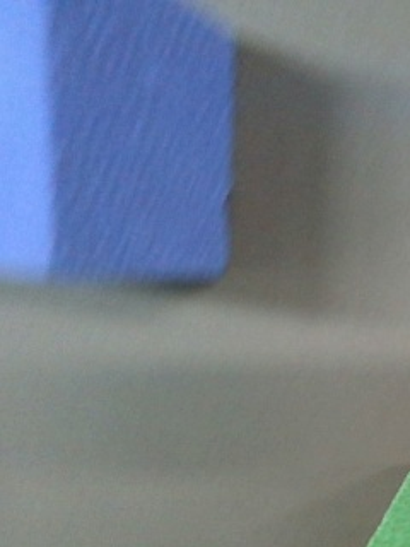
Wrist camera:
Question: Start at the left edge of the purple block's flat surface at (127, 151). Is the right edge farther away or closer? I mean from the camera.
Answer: Farther away.

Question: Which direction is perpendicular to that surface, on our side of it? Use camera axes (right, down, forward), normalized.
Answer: [0.88, 0.10, -0.47]

